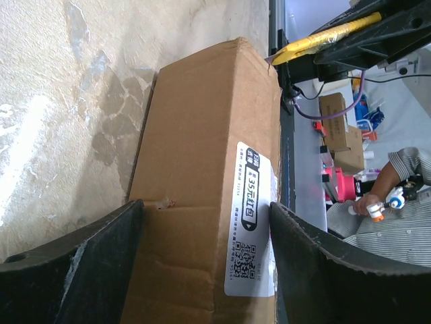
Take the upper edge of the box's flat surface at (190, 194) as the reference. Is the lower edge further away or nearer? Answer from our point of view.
nearer
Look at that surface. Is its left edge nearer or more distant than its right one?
more distant
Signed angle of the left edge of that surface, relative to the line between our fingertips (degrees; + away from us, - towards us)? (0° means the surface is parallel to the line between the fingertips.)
33
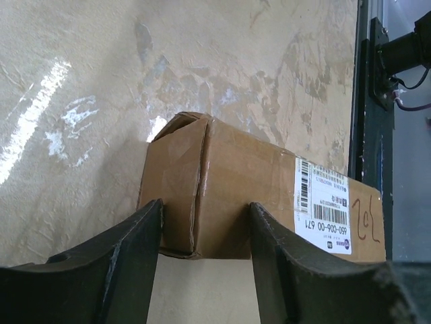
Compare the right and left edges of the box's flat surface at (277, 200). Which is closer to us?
the left edge
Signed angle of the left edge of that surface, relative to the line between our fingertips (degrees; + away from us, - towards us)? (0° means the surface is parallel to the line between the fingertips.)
-37
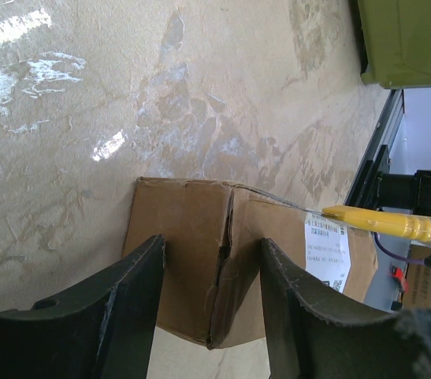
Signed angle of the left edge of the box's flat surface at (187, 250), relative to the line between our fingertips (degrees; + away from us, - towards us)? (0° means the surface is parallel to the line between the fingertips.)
37
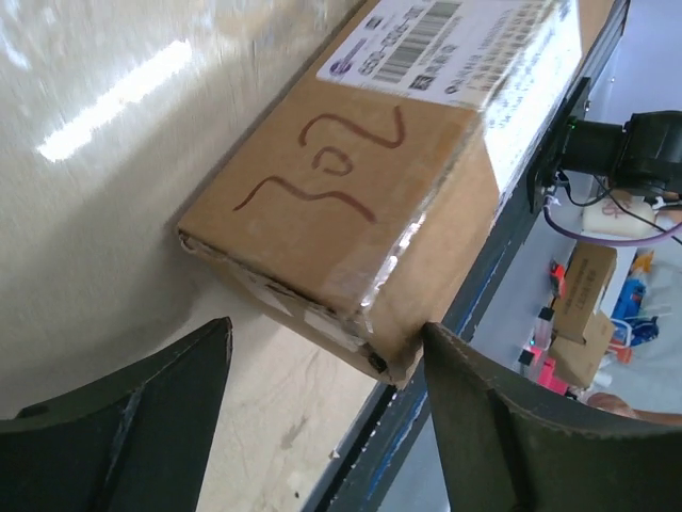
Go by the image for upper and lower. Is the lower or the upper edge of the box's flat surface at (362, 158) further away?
the upper edge
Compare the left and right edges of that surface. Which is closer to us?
the right edge
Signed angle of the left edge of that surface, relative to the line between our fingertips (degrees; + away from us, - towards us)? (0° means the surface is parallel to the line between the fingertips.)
15
